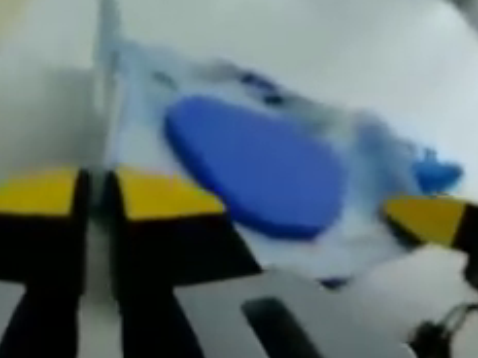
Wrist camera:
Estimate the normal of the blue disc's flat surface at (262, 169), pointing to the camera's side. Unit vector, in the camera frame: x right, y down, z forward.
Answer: (0.59, -0.51, -0.62)
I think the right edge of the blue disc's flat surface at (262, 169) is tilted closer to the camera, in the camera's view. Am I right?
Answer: No
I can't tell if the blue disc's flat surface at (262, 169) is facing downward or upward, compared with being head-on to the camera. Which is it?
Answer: Up
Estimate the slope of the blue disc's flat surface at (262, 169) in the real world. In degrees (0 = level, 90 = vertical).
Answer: 10°
